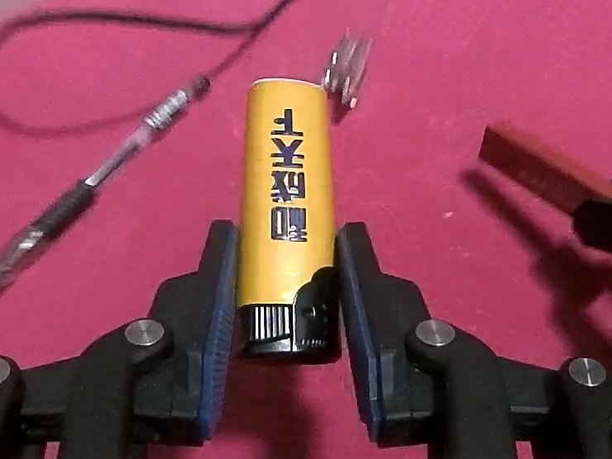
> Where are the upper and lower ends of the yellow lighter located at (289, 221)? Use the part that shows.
(286, 79) and (291, 363)
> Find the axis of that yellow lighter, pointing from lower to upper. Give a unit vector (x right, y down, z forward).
x=-0.03, y=-0.91, z=0.42
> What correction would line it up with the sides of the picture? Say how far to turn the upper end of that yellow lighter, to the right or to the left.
Turn it 1° to the right.
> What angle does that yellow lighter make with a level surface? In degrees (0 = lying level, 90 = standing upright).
9°.
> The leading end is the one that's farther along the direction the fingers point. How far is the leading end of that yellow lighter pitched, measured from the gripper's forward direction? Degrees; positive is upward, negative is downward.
37
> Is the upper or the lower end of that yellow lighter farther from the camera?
The upper end.
